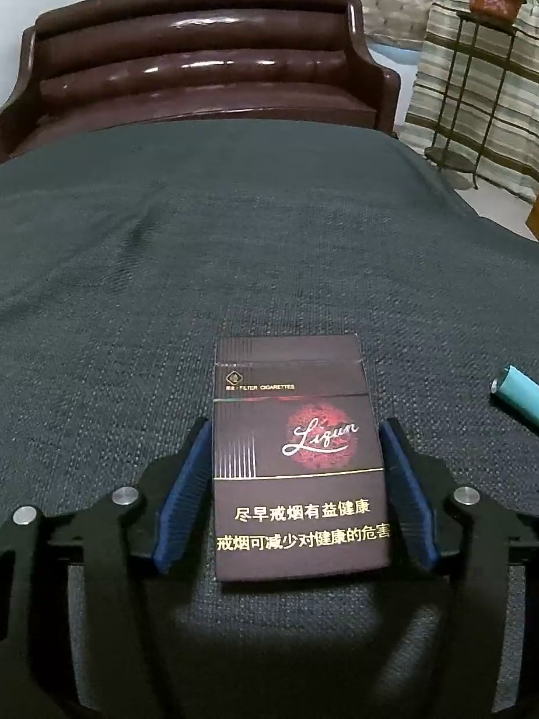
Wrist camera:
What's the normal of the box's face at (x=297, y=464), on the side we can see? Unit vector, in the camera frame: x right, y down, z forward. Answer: [0.00, -0.61, -0.79]
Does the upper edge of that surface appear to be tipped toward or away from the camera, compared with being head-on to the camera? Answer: Away from the camera
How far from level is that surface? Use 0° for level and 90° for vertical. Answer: 3 degrees
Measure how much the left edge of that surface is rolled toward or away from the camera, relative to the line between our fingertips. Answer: Toward the camera by 3 degrees
